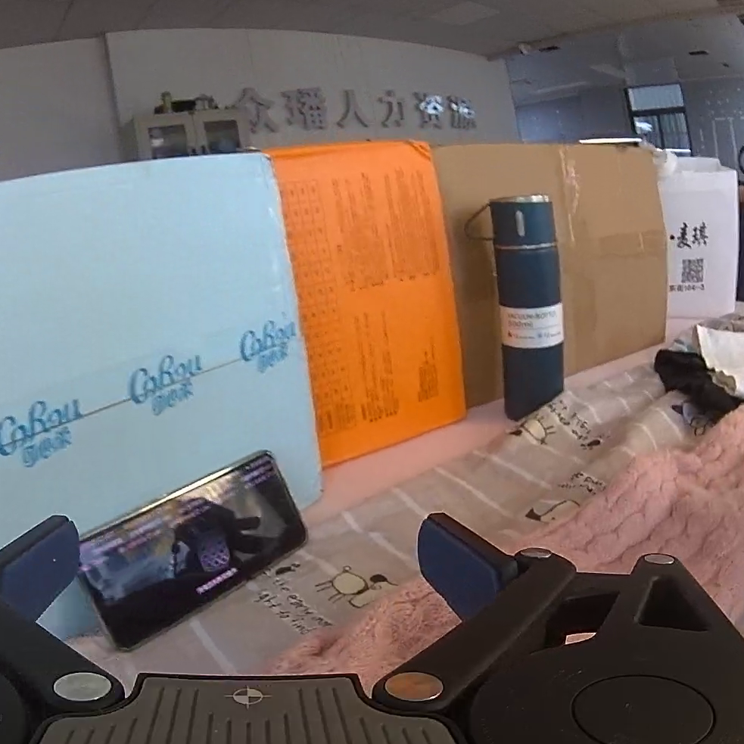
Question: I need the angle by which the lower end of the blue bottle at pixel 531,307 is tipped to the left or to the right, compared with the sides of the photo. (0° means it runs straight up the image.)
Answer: right by 3 degrees

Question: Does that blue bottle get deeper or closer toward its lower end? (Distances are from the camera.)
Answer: deeper

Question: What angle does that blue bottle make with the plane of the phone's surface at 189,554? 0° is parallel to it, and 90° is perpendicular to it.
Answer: 27 degrees

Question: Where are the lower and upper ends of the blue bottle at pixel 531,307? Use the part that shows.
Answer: 533,419 and 522,195

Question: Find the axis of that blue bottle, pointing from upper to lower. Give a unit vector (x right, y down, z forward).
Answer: (0.10, 0.95, 0.30)

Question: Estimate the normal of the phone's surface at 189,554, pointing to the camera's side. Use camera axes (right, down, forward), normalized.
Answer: (0.66, -0.33, -0.67)

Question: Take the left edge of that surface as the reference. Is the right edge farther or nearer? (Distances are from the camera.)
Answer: farther

